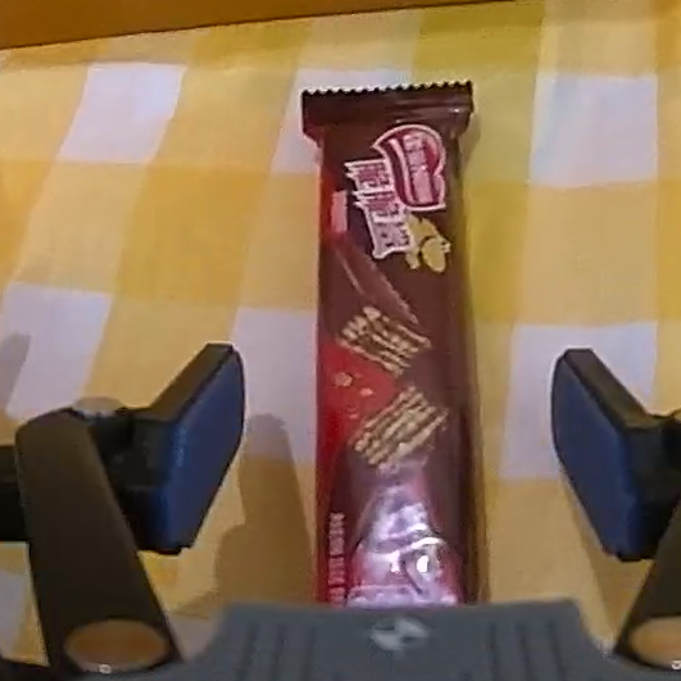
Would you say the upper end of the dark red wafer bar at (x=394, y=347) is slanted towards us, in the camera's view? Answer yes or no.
No
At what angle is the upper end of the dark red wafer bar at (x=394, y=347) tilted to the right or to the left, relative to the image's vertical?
2° left
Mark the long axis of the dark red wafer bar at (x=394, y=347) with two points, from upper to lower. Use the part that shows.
(x=385, y=85) and (x=403, y=607)
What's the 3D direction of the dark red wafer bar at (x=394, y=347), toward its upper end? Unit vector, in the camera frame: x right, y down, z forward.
(0.00, -0.90, 0.43)
